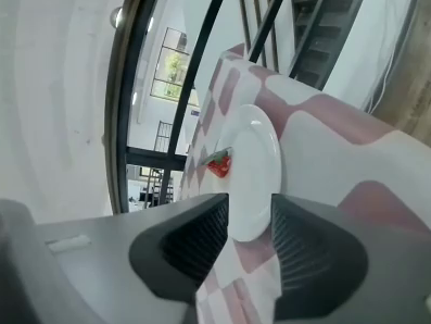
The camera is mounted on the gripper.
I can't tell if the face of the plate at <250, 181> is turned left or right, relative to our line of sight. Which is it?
Left
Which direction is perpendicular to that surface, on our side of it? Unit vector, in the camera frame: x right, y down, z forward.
x=-0.94, y=-0.08, z=-0.32
